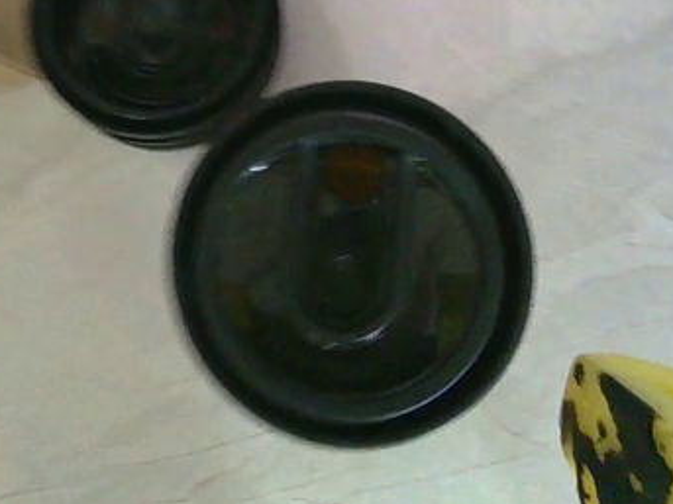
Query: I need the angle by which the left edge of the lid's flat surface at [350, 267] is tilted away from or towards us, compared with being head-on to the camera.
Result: 1° away
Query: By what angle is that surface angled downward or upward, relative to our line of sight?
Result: 7° down
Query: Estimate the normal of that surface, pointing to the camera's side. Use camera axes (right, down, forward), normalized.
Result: [-0.04, 0.10, -0.99]
